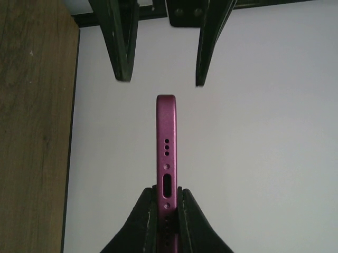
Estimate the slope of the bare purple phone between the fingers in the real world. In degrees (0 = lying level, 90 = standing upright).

4 deg

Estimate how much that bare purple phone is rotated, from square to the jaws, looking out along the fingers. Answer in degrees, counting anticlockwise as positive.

0

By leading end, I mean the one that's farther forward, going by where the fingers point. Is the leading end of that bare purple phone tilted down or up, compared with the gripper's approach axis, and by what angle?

up by 60 deg

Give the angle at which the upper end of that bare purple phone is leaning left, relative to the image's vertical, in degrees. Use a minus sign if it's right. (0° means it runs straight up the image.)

0

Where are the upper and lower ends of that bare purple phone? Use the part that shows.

(166, 95) and (167, 252)

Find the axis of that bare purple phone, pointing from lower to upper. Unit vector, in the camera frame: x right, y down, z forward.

[0.00, -1.00, 0.09]

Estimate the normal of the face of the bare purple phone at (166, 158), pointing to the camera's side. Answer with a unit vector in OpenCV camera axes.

[-0.02, -0.09, -1.00]

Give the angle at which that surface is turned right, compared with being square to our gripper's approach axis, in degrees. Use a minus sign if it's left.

-1

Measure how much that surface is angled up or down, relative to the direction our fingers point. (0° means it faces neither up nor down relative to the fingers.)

up by 30 deg

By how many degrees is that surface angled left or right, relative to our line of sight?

left by 2 deg

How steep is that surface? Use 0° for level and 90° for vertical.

87 deg

